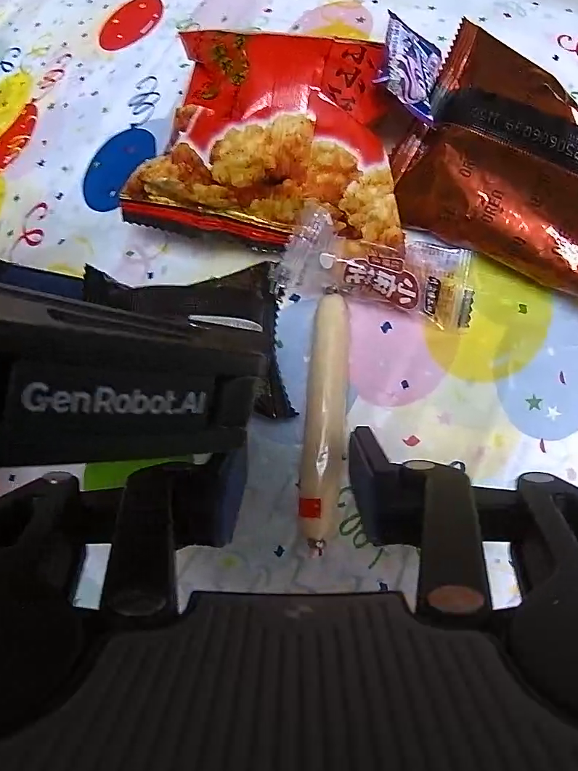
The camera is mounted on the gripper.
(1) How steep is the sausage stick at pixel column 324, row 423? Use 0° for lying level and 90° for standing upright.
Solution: 3°.
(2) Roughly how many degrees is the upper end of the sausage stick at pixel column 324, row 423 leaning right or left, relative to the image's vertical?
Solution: 5° right.
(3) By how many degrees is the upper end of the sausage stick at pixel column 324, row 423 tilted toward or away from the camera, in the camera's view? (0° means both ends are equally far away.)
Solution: 5° away from the camera.
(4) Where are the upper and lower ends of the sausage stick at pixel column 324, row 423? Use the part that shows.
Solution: column 335, row 293 and column 313, row 553
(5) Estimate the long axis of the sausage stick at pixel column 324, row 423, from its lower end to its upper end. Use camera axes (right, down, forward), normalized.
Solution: [0.09, -0.99, 0.14]
